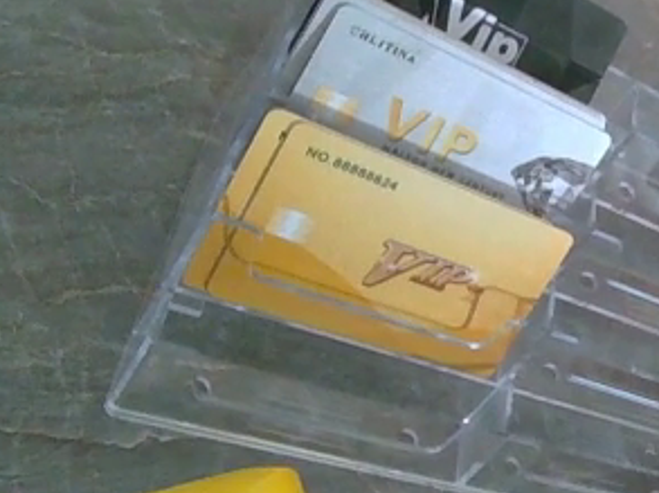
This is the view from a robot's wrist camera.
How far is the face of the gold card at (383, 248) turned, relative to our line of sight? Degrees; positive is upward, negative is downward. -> -31
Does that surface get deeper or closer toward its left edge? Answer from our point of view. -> Closer
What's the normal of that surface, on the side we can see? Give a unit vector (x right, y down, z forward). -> x=0.12, y=0.50, z=-0.86
